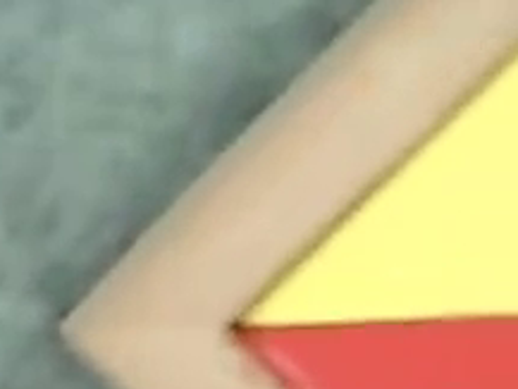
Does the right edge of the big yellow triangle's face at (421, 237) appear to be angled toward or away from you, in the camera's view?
Away

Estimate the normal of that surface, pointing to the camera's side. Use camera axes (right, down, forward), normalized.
[0.35, -0.03, -0.94]

